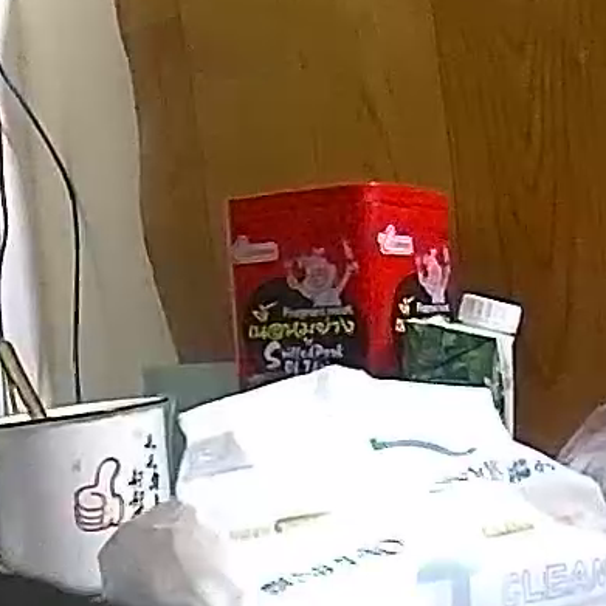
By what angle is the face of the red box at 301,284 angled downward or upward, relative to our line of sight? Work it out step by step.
Normal (right, down, forward): [-0.54, 0.01, -0.84]
Result: 0 degrees

